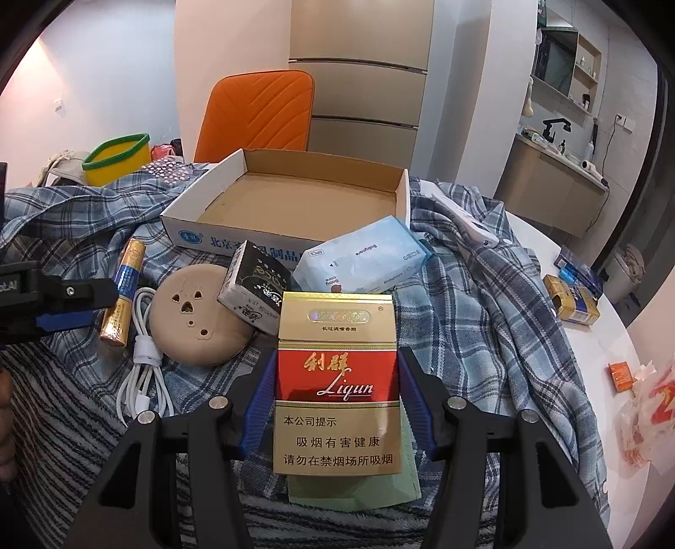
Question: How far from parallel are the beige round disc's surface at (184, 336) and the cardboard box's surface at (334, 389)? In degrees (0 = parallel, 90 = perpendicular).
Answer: 16°.

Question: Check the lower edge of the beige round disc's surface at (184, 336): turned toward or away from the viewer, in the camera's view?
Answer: Toward.

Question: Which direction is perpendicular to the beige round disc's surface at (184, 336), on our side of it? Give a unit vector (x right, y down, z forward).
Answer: (0.28, -0.59, -0.76)

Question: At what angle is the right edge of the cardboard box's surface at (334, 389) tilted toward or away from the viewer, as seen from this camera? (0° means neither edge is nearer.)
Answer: Away by 2°.

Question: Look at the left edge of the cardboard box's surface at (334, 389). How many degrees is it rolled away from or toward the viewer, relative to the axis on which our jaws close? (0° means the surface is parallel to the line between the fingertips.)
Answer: Toward by 2°.

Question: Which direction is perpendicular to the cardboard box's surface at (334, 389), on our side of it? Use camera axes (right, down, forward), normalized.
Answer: (0.04, -0.50, -0.86)

